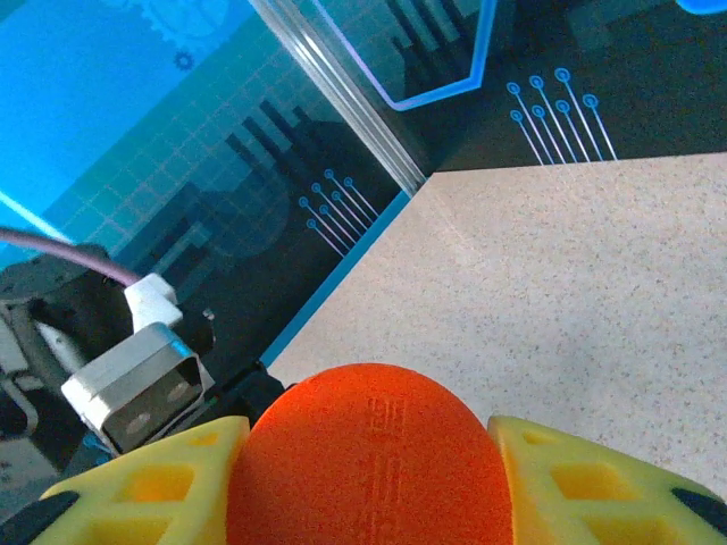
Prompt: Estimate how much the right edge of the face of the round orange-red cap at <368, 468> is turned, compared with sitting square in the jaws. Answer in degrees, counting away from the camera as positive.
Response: 2

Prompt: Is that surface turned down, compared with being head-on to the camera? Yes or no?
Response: No

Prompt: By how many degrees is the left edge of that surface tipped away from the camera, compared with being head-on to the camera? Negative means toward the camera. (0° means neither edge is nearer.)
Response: -1

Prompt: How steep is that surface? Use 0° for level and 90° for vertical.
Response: 43°

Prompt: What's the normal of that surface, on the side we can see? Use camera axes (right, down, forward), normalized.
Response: (0.01, -0.60, -0.80)

